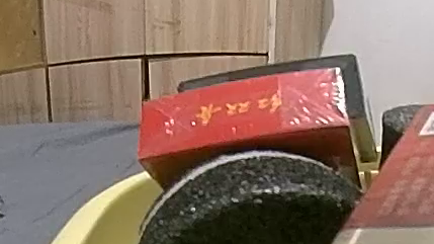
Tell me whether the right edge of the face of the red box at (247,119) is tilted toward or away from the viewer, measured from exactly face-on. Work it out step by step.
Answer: Normal (right, down, forward): x=-0.25, y=-0.71, z=-0.66
Result: Toward.
